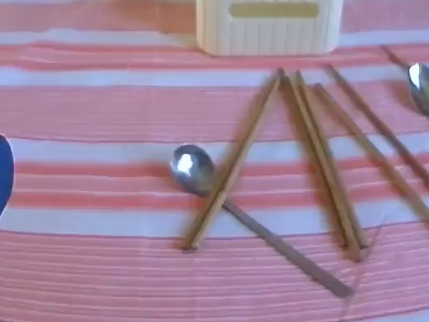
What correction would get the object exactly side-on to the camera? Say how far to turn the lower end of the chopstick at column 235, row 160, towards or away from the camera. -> turn it 45° away from the camera
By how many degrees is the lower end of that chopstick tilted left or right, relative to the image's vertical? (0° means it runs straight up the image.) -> 26° left
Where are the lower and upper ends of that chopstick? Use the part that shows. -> column 189, row 251 and column 279, row 69
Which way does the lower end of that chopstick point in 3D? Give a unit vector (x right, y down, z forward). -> x=-0.35, y=0.65, z=-0.67
